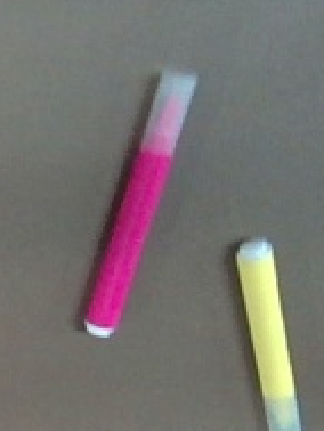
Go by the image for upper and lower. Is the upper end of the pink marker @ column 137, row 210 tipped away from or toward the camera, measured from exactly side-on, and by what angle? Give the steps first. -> Ends: upper column 182, row 73; lower column 96, row 336
Axis, lower to upper (right, down, forward): x=0.24, y=-0.95, z=-0.21
Result: 12° toward the camera
